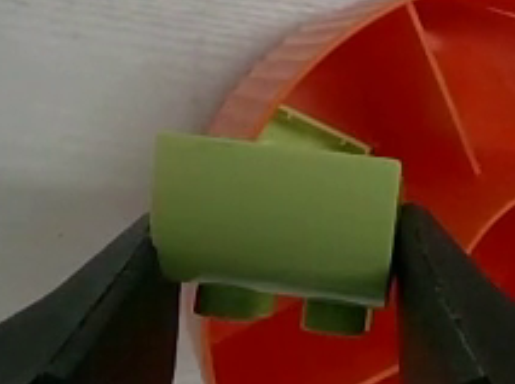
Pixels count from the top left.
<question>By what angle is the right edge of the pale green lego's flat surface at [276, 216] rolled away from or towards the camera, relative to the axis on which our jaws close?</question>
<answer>towards by 1 degree</answer>
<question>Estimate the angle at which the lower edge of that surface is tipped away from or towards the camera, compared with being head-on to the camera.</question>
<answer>away by 6 degrees</answer>
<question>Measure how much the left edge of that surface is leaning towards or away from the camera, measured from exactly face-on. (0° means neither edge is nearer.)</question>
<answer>away by 4 degrees</answer>
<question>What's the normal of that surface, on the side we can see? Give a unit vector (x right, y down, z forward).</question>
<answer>[-0.08, 0.08, -0.99]</answer>
